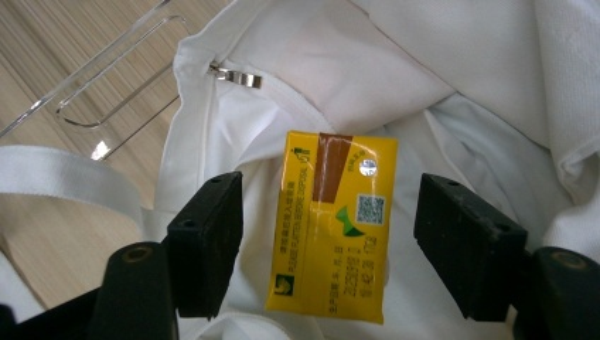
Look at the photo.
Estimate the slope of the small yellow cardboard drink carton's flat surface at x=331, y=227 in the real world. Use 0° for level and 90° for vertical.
1 degree
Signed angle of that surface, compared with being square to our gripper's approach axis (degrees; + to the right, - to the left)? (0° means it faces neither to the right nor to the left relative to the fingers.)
-5
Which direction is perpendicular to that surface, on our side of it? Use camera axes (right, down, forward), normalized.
[-0.07, -0.13, -0.99]
